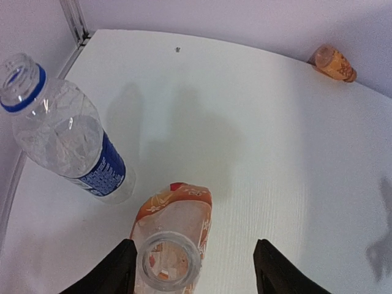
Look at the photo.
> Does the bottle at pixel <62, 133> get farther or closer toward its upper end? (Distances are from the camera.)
Closer
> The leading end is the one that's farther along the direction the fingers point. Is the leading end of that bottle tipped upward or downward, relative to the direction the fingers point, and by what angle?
57° downward
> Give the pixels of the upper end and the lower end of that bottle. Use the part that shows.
<7, 59> and <126, 198>
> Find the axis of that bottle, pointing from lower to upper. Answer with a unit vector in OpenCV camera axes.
(-0.03, -0.51, -0.86)
